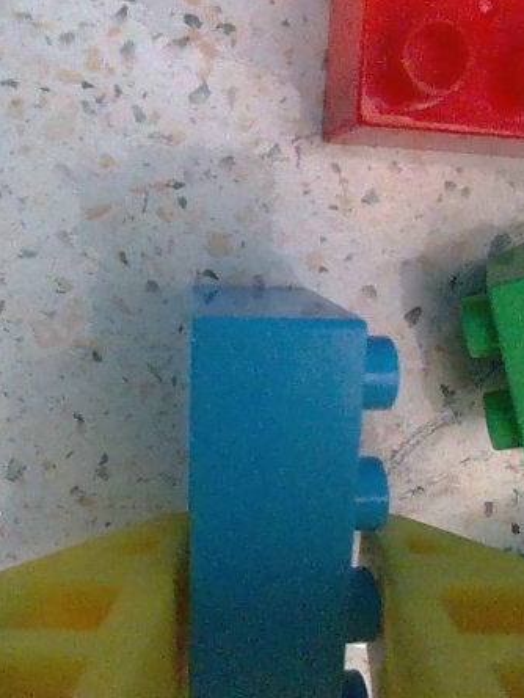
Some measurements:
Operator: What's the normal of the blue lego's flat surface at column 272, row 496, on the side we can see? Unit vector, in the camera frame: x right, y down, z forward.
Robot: (0.08, 0.27, -0.96)
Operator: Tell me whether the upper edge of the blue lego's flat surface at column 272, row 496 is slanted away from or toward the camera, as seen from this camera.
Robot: toward
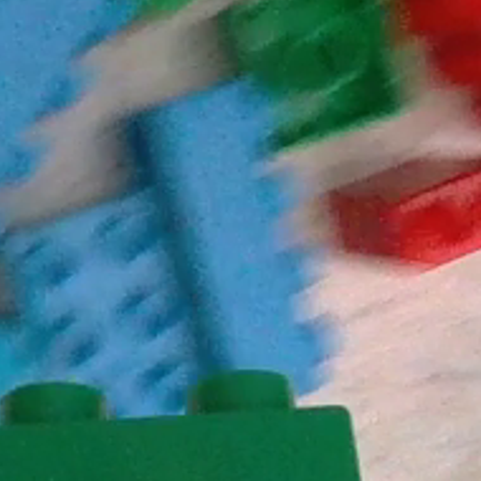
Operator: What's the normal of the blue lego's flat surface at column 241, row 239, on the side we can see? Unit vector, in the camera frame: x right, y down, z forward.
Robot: (0.36, 0.07, -0.93)
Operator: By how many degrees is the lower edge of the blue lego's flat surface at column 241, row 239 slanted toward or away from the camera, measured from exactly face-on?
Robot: 4° away
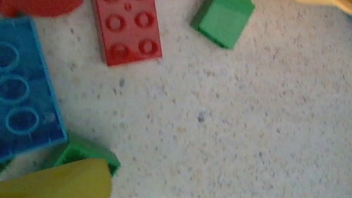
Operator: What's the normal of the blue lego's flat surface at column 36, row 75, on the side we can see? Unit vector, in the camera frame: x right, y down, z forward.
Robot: (0.36, 0.27, -0.90)
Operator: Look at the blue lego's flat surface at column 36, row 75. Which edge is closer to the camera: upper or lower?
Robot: upper
